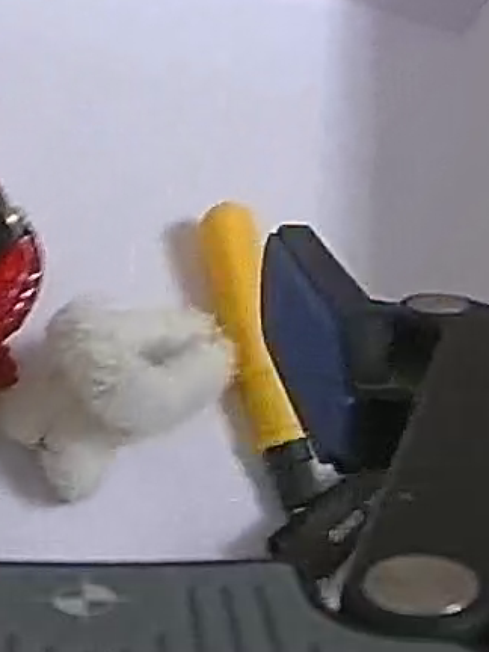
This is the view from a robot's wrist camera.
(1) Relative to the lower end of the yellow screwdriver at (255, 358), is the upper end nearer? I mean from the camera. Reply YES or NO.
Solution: NO
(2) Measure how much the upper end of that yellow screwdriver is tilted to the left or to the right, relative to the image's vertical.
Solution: To the left by 16°.
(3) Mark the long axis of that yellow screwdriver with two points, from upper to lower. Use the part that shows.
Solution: (212, 205) and (296, 510)
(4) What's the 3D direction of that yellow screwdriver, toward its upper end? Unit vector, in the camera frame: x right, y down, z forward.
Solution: (-0.26, -0.92, 0.28)
